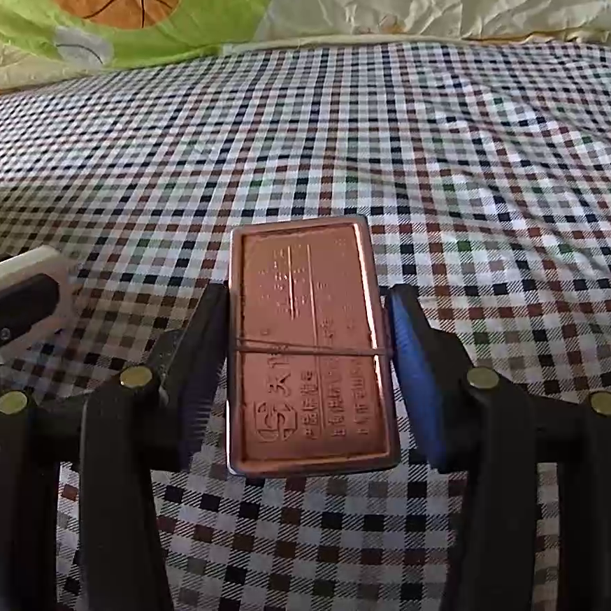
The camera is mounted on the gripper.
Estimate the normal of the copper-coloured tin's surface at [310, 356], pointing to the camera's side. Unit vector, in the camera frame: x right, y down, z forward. [-0.09, -0.40, -0.91]
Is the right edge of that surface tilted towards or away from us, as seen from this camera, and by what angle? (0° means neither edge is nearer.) towards by 5 degrees
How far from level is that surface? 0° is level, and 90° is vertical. 12 degrees
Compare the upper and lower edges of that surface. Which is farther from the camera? upper
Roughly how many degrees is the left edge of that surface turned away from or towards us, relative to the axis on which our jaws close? away by 5 degrees
